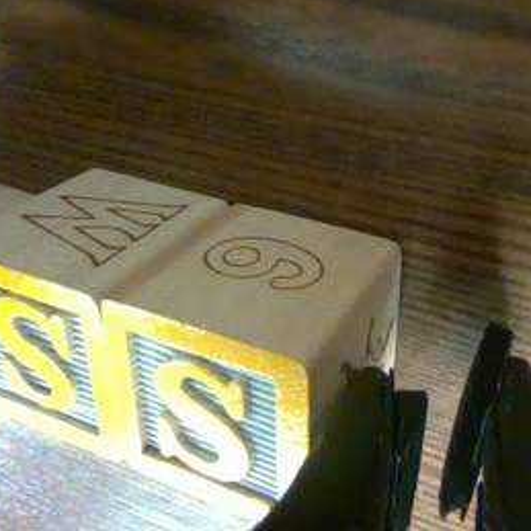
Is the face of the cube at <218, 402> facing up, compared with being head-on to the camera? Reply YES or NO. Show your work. Normal (right, down, forward): x=-0.50, y=0.48, z=-0.72
Result: NO
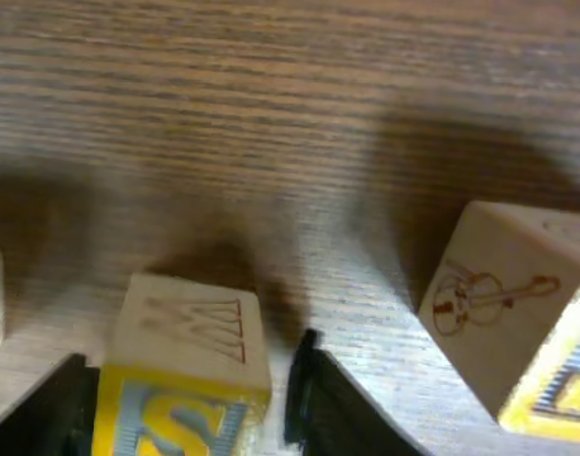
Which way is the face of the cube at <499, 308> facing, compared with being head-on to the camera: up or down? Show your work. Normal (right, down, forward): x=-0.95, y=-0.14, z=-0.26
Result: Up
